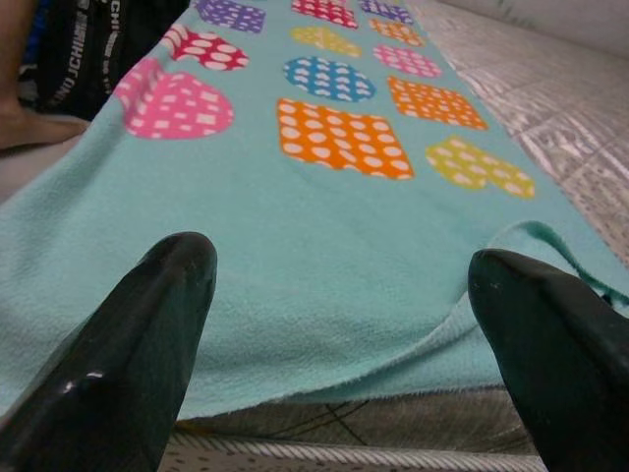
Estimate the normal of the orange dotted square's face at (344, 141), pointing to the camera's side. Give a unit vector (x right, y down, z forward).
[0.24, -0.74, -0.63]

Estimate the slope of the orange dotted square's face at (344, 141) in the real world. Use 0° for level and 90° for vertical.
1 degree.

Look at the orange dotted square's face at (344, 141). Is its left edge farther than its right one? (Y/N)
N

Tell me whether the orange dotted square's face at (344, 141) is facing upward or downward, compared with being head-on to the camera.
Up.

